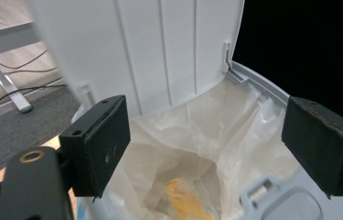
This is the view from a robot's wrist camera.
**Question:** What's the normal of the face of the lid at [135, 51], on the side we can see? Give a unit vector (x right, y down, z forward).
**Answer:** [0.48, 0.54, -0.70]

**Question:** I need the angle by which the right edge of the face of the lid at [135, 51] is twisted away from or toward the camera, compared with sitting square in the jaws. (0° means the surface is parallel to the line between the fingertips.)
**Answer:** Away by 34°

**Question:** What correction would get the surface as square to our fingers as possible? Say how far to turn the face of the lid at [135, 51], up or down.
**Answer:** Turn it up by 21°

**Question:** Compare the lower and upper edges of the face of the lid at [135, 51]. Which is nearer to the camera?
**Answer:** Upper

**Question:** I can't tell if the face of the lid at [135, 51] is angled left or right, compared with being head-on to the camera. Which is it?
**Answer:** Right

